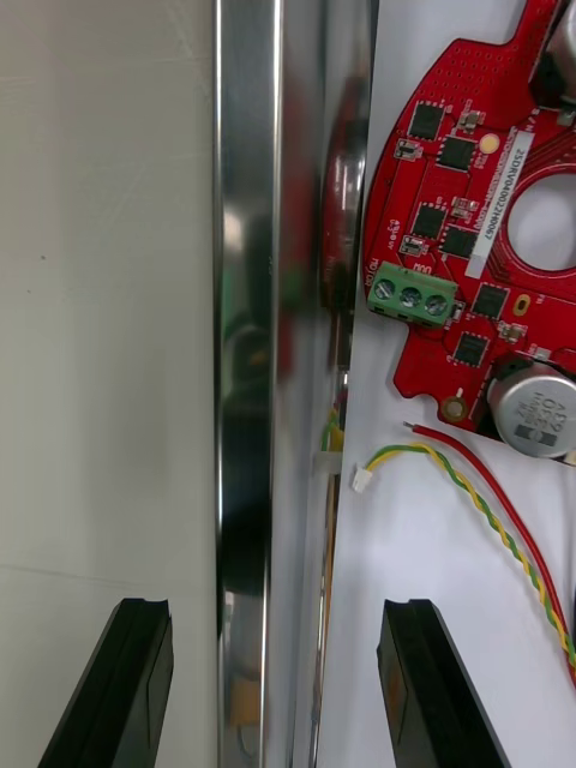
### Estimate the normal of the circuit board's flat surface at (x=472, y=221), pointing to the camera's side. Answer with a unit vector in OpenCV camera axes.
(-0.25, 0.23, -0.94)

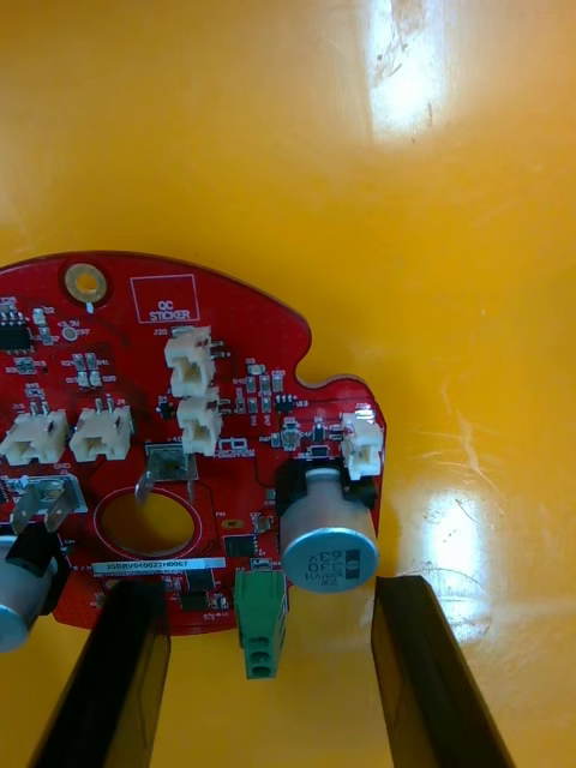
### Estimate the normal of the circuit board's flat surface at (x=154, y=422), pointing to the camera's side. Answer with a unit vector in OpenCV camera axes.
(0.04, 0.51, -0.86)

